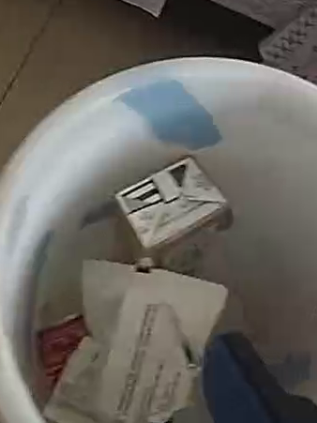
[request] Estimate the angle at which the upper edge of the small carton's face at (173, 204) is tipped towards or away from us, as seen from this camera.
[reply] away by 28 degrees
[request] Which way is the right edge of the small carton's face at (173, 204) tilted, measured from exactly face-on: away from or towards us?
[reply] away
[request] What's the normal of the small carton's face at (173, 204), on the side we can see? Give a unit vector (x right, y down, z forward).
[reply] x=0.13, y=-0.45, z=-0.88
